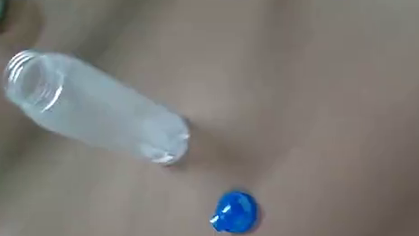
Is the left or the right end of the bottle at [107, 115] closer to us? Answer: Left.
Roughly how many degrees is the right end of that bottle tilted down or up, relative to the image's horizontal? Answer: 23° down.
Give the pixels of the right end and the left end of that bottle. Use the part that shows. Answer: [187, 148] and [4, 71]
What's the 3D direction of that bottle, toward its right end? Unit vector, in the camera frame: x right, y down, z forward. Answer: x=0.52, y=0.31, z=0.80
